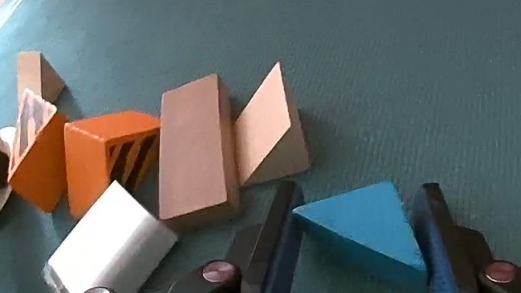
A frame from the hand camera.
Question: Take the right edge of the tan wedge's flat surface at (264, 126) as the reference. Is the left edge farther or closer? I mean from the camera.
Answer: Farther.

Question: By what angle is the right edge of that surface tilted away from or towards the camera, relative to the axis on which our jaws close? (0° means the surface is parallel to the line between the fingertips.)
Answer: Towards by 41°.

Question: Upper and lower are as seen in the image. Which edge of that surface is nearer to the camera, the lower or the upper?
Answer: Lower.

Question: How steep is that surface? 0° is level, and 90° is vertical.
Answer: 34°.

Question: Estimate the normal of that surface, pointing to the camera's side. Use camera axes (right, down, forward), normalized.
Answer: (-0.79, -0.24, -0.56)

